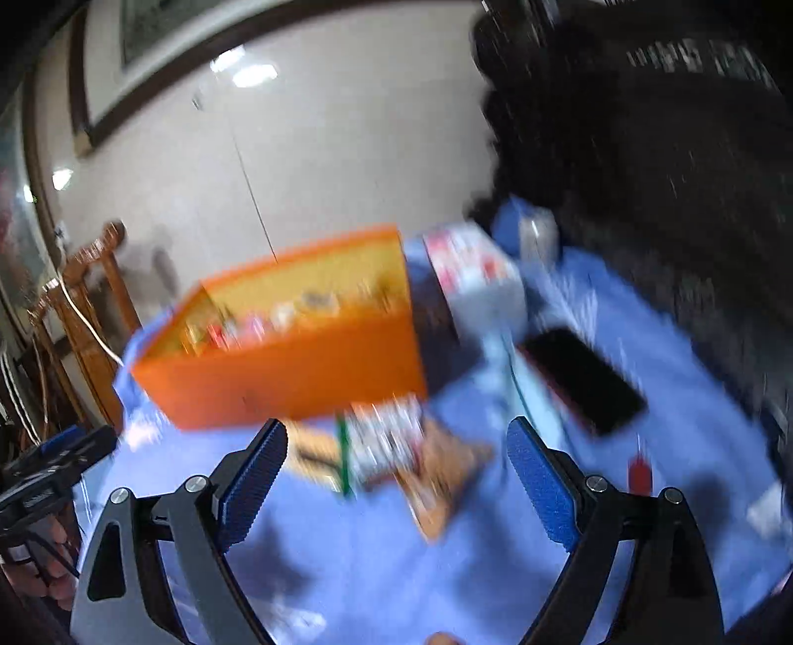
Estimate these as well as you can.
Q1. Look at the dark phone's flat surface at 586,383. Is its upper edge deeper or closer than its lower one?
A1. deeper

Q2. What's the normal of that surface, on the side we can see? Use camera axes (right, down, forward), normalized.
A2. (-0.23, -0.80, -0.55)

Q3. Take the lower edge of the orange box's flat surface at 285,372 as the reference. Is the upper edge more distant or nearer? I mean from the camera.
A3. nearer

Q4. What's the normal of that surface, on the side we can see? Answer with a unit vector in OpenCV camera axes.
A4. (0.05, 0.56, -0.83)

